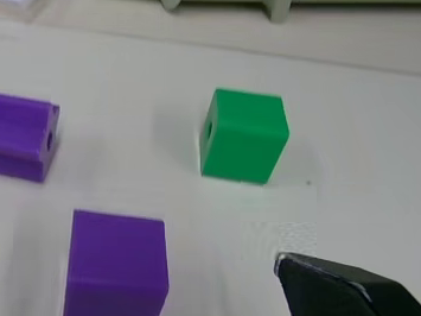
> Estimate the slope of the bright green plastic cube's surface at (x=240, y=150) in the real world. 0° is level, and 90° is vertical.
89 degrees
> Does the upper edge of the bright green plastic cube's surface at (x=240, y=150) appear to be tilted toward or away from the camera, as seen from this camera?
Toward the camera
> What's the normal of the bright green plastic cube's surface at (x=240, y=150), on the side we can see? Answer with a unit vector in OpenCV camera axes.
(0.03, 0.64, -0.76)
